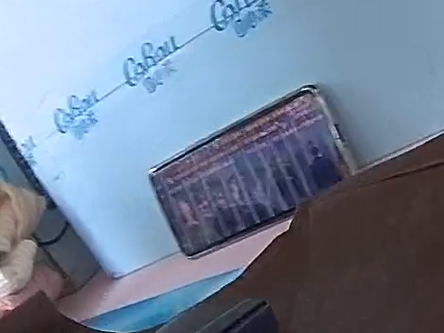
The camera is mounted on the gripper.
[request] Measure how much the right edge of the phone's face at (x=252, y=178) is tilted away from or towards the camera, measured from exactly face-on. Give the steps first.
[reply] Normal (right, down, forward): [-0.53, 0.18, -0.83]
Result: Towards the camera by 30°
